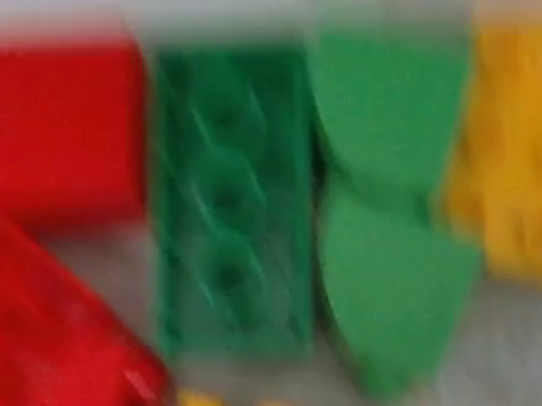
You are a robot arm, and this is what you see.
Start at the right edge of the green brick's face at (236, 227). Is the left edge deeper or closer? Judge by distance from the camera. Deeper
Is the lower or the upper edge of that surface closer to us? The lower edge
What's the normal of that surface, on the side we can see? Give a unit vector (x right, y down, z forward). x=-0.10, y=-0.19, z=-0.98
